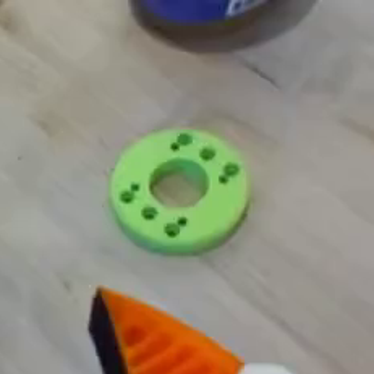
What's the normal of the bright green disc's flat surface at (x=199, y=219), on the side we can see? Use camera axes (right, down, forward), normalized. (0.07, -0.45, -0.89)
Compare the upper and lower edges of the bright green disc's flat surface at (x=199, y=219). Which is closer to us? lower
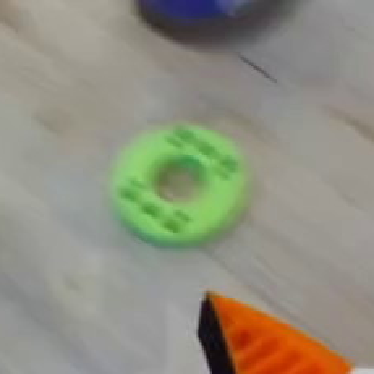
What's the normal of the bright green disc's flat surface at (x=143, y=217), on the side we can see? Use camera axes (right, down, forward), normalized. (0.04, -0.42, -0.90)
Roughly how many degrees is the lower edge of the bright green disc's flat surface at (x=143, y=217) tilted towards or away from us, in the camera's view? towards by 22 degrees
